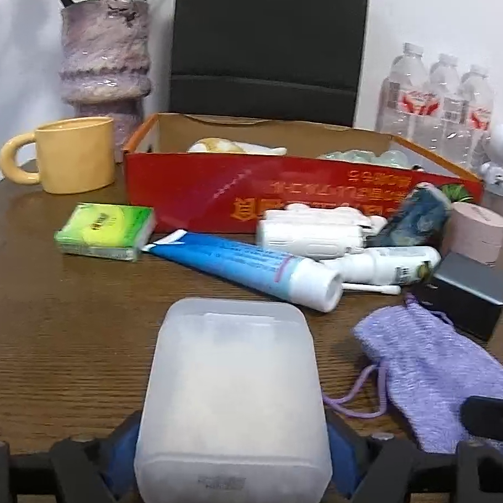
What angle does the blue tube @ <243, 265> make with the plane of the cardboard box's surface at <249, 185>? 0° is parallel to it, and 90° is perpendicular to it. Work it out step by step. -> Ends: left <147, 235>; right <339, 296>
Axis, right to left (right, down, forward): (-0.79, -0.23, 0.56)
Other normal: (0.09, 0.49, -0.87)
Result: 42°
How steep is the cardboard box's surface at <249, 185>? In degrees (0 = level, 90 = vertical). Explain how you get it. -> Normal (right, down, forward): (0.09, 0.49, -0.87)
Up: (0.08, -0.90, -0.43)
Result: 87°
